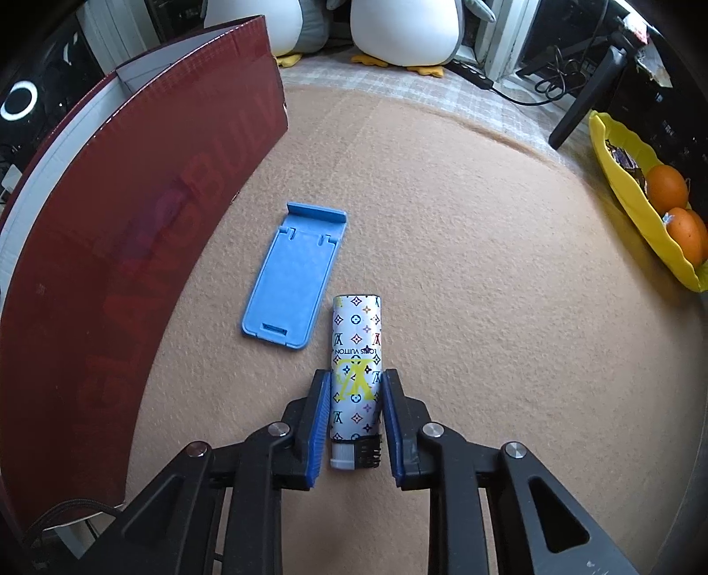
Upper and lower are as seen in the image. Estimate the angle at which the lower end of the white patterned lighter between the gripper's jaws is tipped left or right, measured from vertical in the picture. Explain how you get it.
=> Ends: lower column 351, row 469; upper column 356, row 294
Result: 2° left
